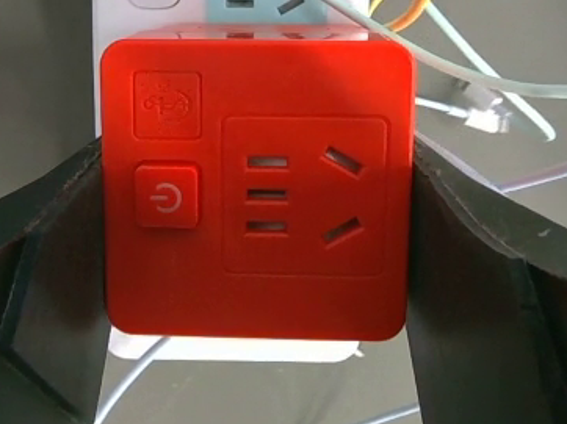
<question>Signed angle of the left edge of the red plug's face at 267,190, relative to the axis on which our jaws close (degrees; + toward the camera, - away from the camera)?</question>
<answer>0</answer>
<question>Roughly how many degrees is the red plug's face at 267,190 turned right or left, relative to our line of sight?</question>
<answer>0°</answer>
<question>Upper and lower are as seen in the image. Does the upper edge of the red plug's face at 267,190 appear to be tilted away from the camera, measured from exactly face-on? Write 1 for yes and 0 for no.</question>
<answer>0</answer>
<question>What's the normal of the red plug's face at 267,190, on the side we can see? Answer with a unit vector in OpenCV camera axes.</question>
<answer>[0.03, 0.36, -0.93]</answer>
